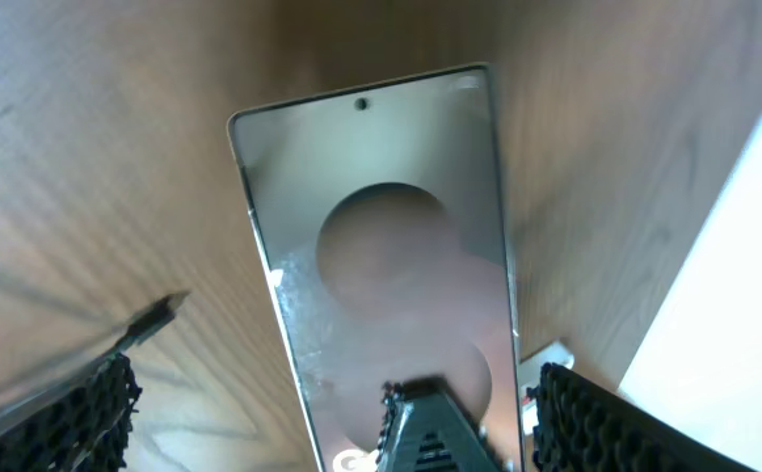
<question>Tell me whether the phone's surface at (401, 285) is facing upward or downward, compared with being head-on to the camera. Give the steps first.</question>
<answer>Normal (right, down, forward): (0.18, 0.29, -0.94)
Result: Down</answer>
